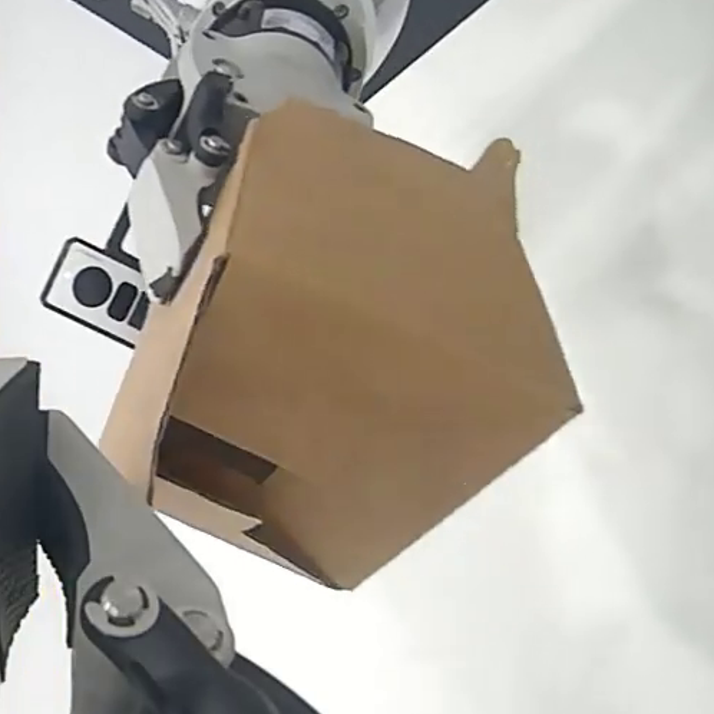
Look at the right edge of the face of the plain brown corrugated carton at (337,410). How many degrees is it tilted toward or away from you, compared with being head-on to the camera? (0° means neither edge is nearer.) away from me by 1 degree
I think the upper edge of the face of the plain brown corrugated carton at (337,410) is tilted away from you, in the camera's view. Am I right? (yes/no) no
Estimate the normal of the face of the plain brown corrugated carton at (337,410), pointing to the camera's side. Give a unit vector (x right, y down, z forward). [0.04, 0.54, -0.84]
